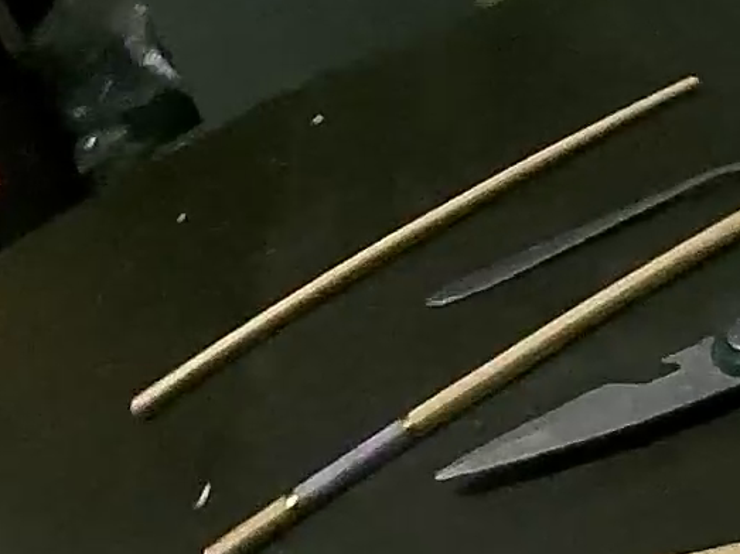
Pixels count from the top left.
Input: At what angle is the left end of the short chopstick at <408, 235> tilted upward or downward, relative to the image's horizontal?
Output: Down by 31°.
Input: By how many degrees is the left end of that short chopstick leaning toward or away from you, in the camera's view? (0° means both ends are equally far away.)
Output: Toward by 5°.
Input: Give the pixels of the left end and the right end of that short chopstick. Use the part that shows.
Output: <132, 412> and <697, 79>
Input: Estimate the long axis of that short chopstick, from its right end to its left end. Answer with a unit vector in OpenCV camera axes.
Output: (-0.86, 0.51, -0.03)
